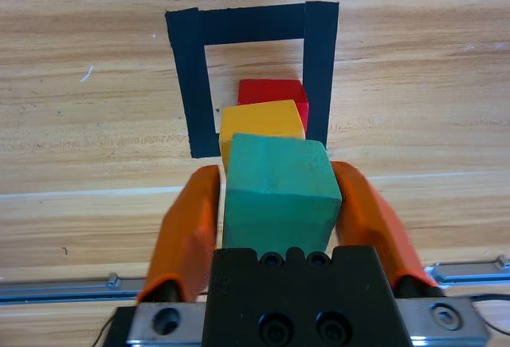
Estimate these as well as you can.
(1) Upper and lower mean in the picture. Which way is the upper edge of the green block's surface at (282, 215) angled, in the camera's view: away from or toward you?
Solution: toward me
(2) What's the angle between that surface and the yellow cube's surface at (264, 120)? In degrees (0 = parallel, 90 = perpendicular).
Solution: 77°
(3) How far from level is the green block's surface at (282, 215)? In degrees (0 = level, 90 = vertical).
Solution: 2°
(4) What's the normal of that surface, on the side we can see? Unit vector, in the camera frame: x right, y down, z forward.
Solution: [-0.01, 0.57, -0.82]
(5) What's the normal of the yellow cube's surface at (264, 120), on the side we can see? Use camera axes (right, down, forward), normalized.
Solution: [-0.13, -0.67, -0.73]
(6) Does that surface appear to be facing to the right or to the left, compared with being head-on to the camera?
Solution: to the left
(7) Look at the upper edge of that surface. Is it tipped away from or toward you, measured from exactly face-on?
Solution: away from me
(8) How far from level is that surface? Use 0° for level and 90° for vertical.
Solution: 79°
